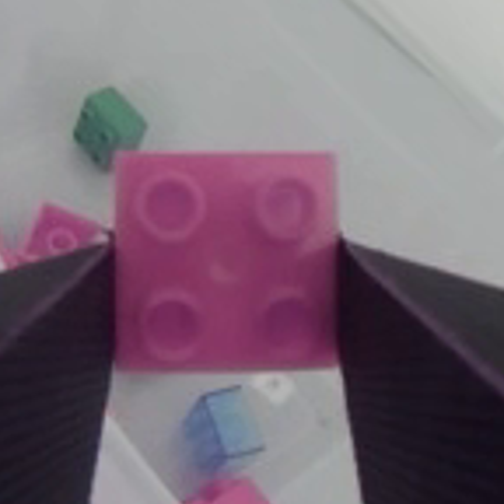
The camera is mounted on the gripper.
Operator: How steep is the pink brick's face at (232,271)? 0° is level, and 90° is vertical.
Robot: 40°
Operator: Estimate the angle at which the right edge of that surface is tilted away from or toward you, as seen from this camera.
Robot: Away by 1°
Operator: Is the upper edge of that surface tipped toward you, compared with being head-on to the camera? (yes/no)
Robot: Yes
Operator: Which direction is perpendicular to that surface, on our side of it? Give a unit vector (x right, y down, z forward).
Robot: x=0.04, y=0.12, z=-0.99
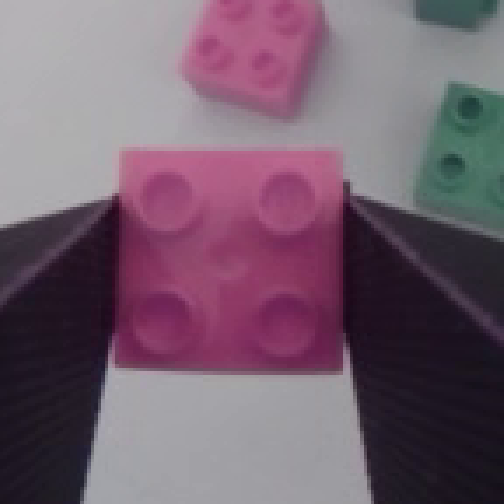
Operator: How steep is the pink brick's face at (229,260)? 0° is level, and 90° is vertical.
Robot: 14°
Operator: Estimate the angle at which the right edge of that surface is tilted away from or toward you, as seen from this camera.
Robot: Toward by 2°
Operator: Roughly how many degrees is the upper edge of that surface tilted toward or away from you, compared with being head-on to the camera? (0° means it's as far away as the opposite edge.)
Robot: Toward by 1°
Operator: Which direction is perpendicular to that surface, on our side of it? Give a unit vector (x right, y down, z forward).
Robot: x=-0.01, y=0.00, z=-1.00
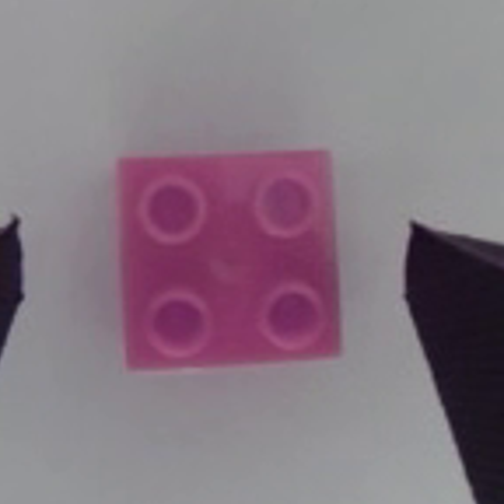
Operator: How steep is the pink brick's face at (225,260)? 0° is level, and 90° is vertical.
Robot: 2°
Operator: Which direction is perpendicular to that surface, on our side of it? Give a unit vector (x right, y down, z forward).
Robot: x=0.09, y=0.04, z=-1.00
